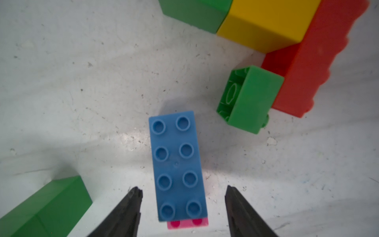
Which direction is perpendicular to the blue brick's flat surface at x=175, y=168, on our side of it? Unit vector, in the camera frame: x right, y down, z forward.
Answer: [-0.03, -0.04, -1.00]
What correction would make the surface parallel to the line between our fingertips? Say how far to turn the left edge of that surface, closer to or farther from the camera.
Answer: Turn it closer to the camera by 3°
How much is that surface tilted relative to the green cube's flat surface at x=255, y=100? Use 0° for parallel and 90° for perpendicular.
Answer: 17°
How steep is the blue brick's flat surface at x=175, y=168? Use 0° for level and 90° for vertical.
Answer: 17°
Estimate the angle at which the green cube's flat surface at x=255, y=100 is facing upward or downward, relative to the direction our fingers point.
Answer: Upward by 12°
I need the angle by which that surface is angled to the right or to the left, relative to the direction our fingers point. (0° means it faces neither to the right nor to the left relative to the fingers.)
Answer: To the left by 3°
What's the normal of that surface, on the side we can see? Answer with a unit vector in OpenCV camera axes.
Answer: [-0.02, 0.26, -0.97]
